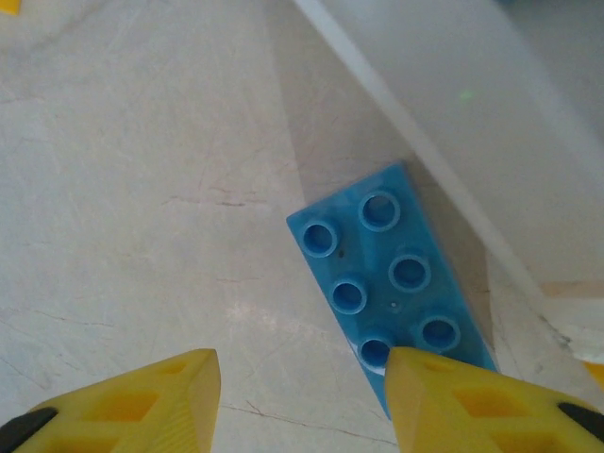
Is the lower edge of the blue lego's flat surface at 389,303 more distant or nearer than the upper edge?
more distant

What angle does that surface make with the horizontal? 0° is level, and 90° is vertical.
2 deg

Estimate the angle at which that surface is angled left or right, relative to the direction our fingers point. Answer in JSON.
{"direction": "left", "degrees": 19}

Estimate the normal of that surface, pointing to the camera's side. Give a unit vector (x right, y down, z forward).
[-0.32, 0.21, -0.92]

